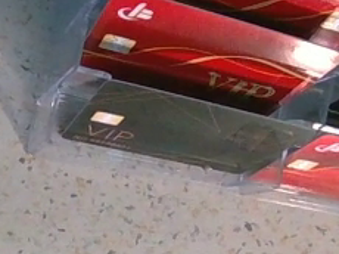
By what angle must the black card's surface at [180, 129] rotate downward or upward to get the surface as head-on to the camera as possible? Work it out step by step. Normal (right, down, forward): (-0.01, 0.90, -0.43)
Result: turn it 64 degrees up
